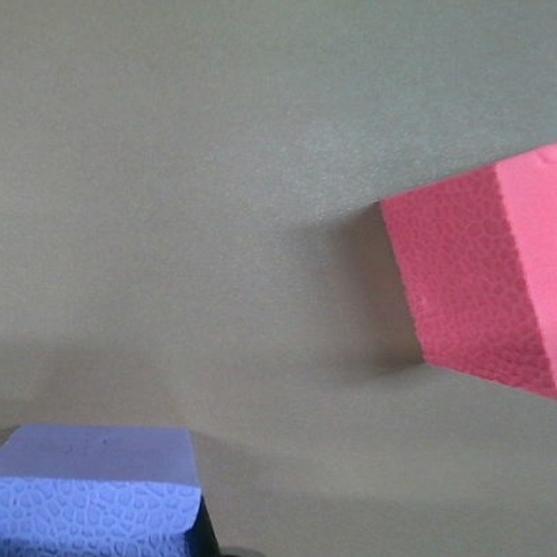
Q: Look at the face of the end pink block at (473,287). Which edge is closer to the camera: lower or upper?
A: The upper edge.
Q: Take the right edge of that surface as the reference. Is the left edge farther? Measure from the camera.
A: Yep.
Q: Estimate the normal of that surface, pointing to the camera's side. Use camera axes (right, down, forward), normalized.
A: (-0.92, 0.31, -0.25)
